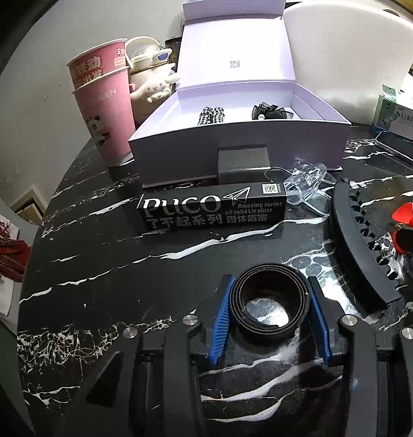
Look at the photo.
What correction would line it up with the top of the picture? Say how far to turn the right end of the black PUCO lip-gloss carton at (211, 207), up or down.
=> turn it 3 deg down
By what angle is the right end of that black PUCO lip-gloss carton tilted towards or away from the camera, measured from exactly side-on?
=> 11 deg towards
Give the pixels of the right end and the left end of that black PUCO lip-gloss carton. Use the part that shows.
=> (286, 204) and (137, 211)
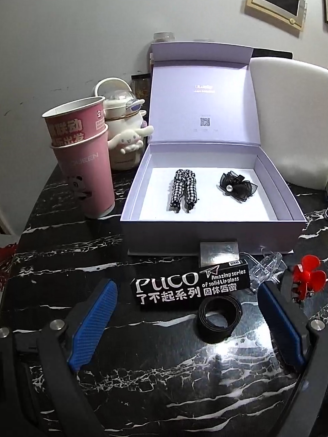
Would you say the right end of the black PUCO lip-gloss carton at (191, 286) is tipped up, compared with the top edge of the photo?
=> yes
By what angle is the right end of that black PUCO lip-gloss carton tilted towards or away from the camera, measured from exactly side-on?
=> 9 deg towards
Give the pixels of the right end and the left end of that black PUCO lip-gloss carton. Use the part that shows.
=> (249, 272) and (133, 298)
